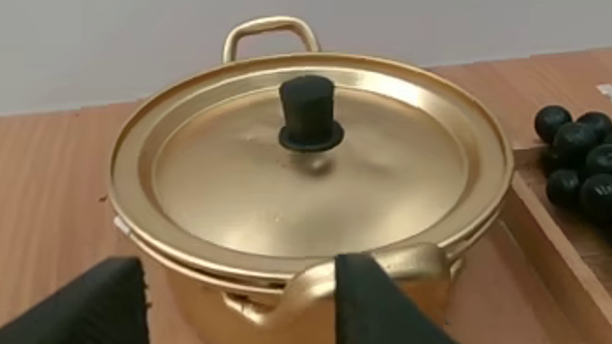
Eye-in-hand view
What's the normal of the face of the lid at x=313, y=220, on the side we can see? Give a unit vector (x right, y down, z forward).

x=-0.04, y=-0.82, z=-0.57

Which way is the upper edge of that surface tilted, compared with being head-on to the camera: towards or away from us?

Away

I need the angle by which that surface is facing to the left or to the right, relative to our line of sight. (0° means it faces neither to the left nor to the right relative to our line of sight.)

3 degrees left

